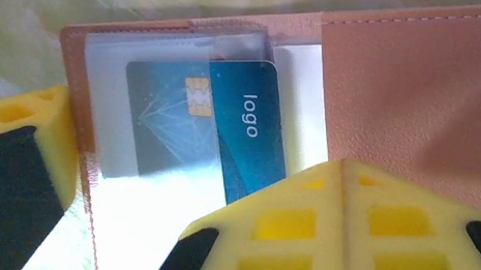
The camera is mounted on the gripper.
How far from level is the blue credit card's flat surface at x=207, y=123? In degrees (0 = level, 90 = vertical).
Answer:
1°.
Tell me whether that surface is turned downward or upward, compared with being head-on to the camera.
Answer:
Downward.
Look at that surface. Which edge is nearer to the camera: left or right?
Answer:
The right edge.
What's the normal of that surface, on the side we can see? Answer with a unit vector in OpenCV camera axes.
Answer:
[-0.56, 0.33, -0.76]
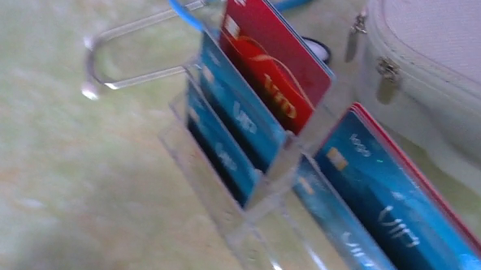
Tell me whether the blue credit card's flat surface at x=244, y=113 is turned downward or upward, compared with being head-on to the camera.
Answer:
Downward.
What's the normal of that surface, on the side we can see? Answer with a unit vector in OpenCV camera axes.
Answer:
[-0.81, 0.30, -0.49]
